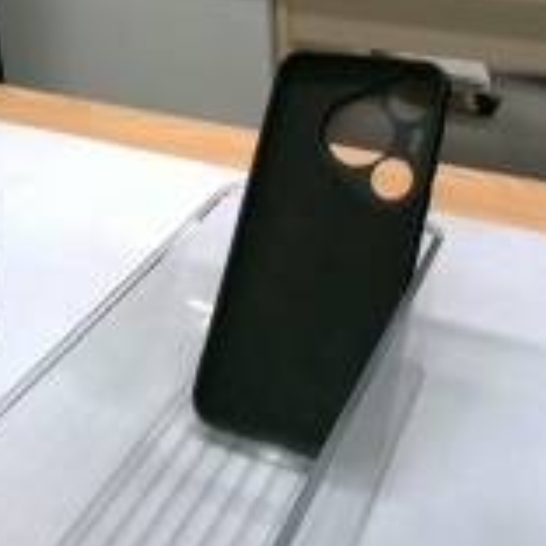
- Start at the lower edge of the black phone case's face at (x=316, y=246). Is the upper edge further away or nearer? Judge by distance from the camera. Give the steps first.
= Normal (right, down, forward): [-0.27, -0.16, -0.95]
Result: further away
